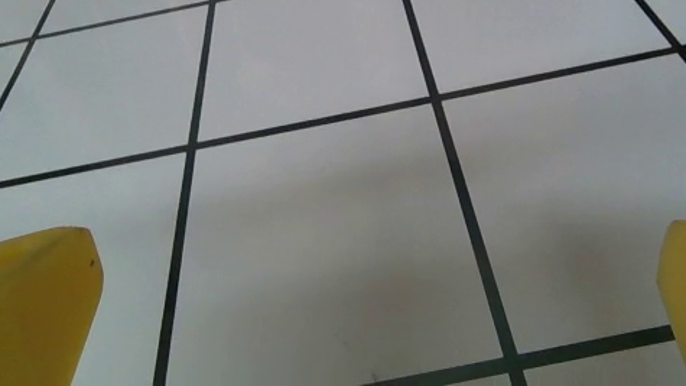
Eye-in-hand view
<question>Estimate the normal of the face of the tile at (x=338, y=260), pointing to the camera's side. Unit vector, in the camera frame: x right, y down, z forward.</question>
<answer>x=-0.19, y=-0.55, z=-0.81</answer>
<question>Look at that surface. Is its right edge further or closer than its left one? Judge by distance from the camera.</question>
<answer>Closer</answer>
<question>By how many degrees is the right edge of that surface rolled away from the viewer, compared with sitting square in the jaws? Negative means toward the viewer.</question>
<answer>-8</answer>
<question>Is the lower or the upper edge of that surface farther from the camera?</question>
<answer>Upper</answer>
